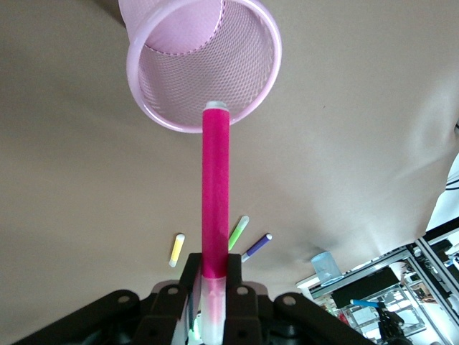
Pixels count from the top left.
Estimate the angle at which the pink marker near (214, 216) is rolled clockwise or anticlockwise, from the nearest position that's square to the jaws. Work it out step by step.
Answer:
Ends: upper (216, 101); lower (212, 344)
Axis, lower to upper (right, down, forward): [0.02, -1.00, -0.02]
Fingers: [0.01, -0.08, 1.00]
Result: clockwise by 2°
